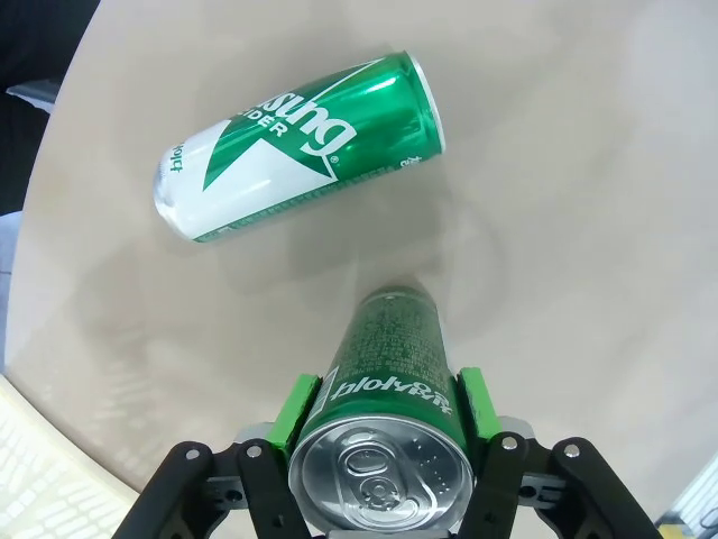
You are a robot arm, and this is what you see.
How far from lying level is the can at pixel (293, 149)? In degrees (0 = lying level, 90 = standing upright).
1°

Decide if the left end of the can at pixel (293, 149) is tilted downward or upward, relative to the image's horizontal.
Down

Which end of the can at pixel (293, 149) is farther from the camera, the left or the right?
Left

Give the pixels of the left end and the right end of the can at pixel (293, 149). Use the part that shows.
(156, 208) and (434, 102)

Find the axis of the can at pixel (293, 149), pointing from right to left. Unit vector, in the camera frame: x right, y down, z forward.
(-0.94, 0.28, 0.18)

